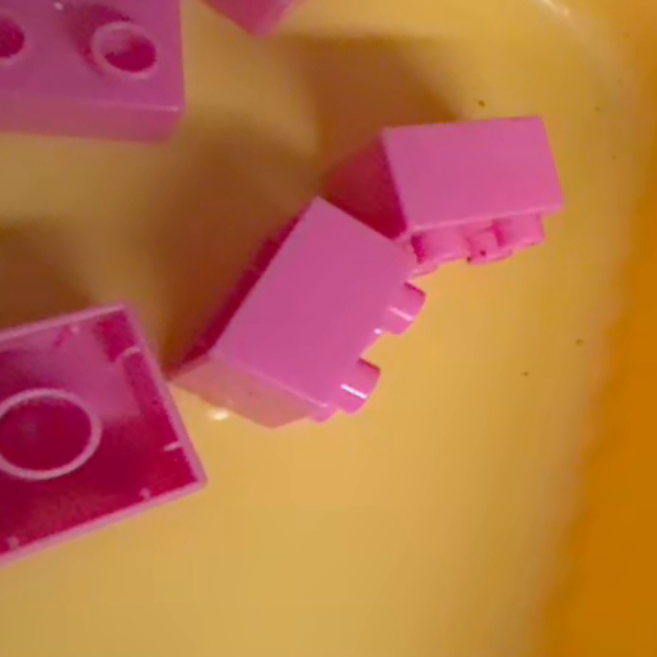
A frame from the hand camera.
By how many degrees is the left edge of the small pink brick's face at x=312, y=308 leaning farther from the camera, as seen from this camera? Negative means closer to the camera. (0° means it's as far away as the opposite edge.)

-17

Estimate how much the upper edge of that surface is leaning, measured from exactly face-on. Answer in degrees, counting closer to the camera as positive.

-10

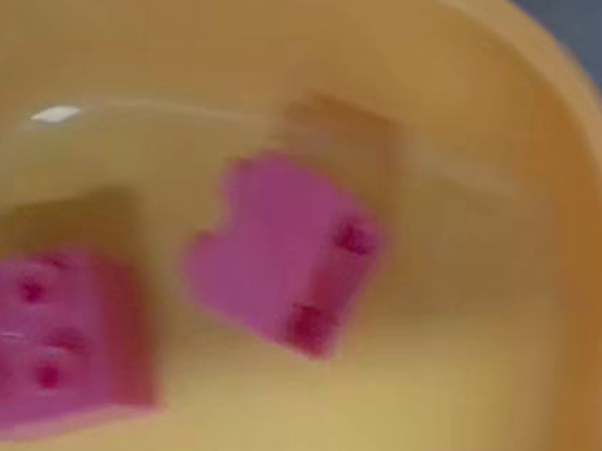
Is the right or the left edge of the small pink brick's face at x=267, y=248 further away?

The left edge.

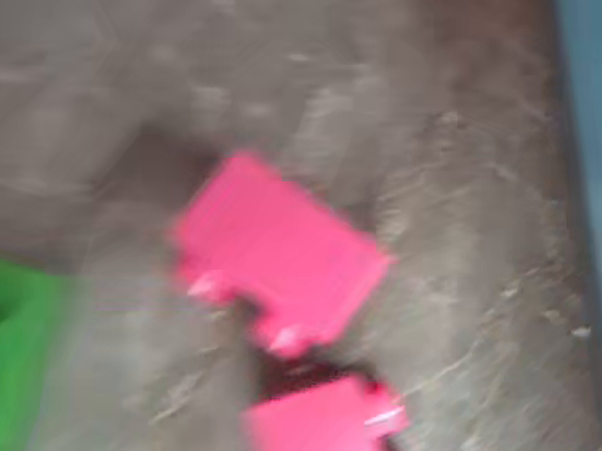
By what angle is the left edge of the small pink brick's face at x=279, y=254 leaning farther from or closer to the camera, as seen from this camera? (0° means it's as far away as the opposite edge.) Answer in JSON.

{"direction": "farther", "degrees": 2}

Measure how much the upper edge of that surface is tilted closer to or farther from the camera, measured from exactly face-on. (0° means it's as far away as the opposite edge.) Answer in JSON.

{"direction": "farther", "degrees": 4}

